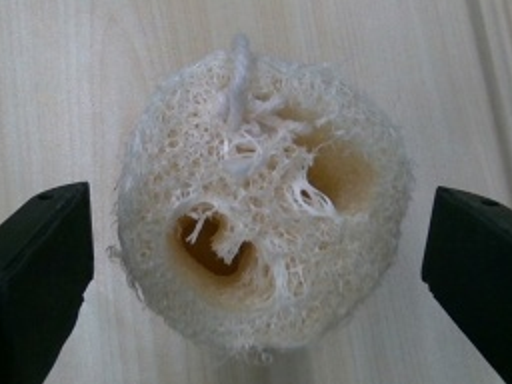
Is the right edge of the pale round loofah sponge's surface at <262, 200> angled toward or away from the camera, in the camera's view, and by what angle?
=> away by 6°
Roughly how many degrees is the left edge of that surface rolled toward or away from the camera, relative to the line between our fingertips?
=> 0°
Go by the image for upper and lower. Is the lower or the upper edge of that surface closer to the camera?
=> upper
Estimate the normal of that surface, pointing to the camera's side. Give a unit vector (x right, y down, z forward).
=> [0.09, 0.12, -0.99]
